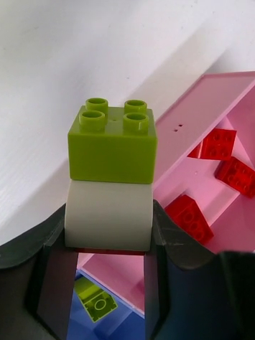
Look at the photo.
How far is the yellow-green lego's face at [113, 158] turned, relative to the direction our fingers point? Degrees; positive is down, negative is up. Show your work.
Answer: Normal (right, down, forward): (0.01, 0.50, -0.87)
Fingers: (-0.01, -0.76, 0.65)
Result: -19
